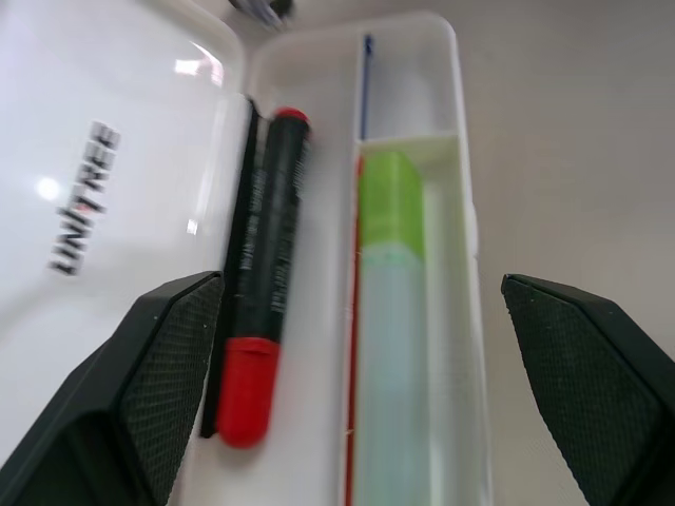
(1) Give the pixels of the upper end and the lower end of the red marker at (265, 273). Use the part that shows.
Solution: (291, 108) and (238, 447)
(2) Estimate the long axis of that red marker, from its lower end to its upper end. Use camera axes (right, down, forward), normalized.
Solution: [0.10, -0.94, 0.32]
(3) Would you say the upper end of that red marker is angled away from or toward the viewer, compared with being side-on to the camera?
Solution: away from the viewer
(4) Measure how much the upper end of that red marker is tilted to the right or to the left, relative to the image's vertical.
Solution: to the right by 9 degrees
